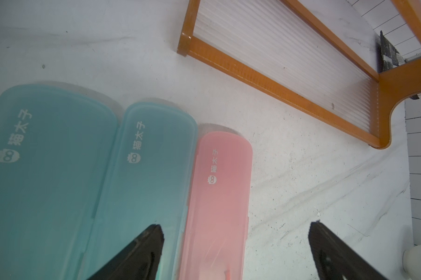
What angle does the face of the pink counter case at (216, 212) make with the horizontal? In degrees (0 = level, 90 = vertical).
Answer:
3°.
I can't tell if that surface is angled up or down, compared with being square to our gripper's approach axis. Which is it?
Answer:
Up.
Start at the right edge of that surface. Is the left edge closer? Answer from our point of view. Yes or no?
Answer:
Yes.
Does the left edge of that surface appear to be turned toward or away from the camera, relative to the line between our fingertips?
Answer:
Toward.
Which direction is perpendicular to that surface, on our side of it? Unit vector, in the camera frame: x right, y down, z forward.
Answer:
x=0.31, y=-0.10, z=-0.95
